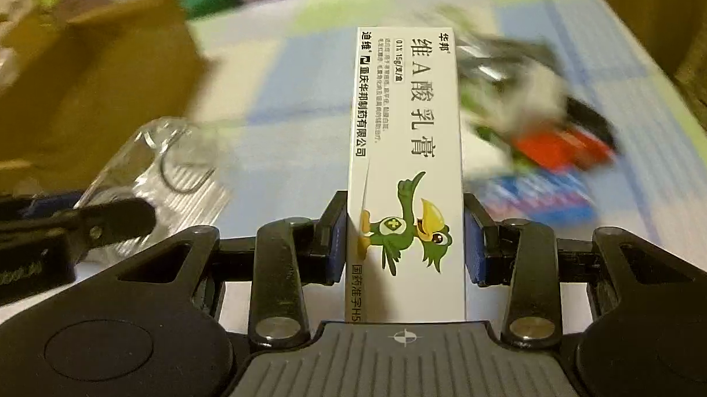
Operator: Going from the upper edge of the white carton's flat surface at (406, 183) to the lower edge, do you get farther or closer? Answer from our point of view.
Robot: closer
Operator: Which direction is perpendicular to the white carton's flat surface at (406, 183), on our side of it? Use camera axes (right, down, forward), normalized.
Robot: [-0.11, -0.27, -0.96]
